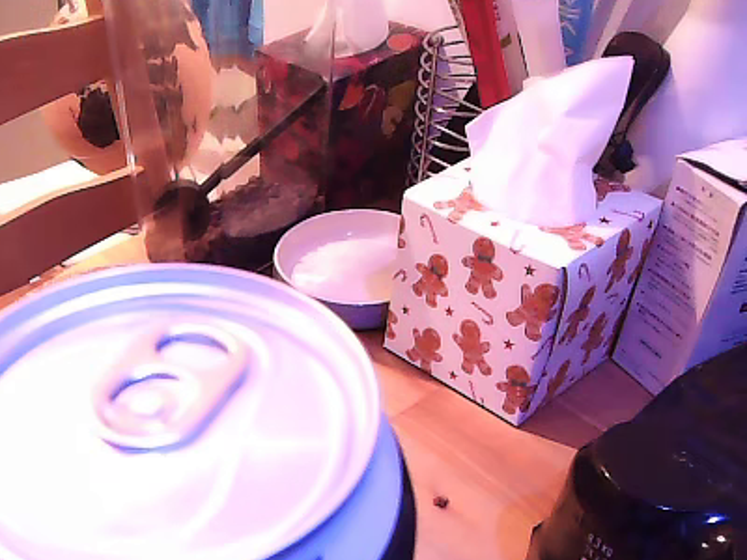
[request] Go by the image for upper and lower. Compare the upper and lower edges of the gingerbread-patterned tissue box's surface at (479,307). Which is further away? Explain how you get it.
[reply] Normal (right, down, forward): [-0.67, 0.40, -0.63]
Result: Lower.
